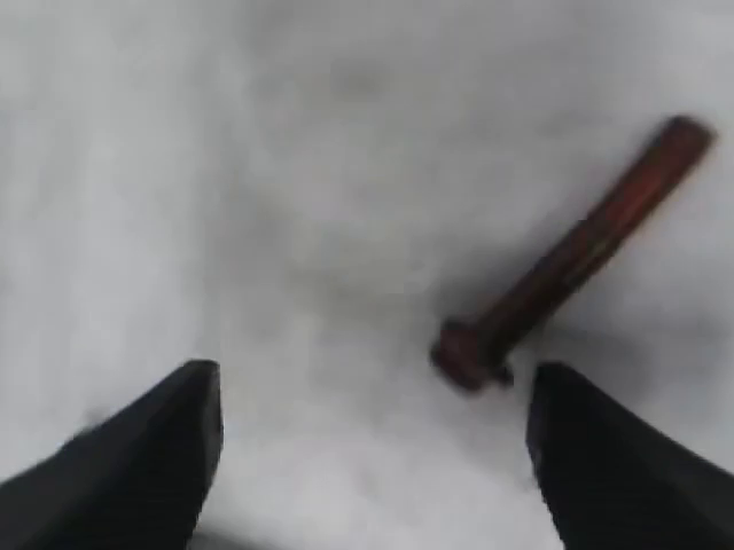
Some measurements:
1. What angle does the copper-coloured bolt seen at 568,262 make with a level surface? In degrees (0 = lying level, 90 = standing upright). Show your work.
Ends: left 448,380; right 707,126
Axis, right to left (right, down, forward): [-0.64, 0.72, 0.28]
Up: [-0.24, 0.22, -0.95]
Result: 3 degrees
